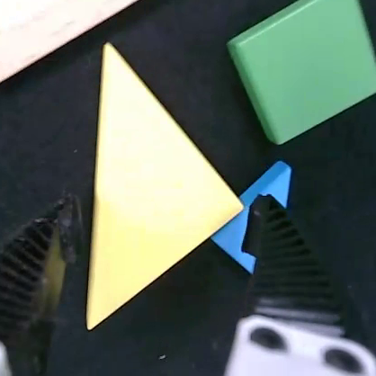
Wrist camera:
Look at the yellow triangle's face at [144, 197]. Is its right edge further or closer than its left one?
Further.

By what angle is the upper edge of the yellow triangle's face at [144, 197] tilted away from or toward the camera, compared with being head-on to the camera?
Toward the camera by 23 degrees.

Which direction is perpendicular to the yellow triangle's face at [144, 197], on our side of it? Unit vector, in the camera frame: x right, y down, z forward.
x=0.29, y=0.35, z=-0.89

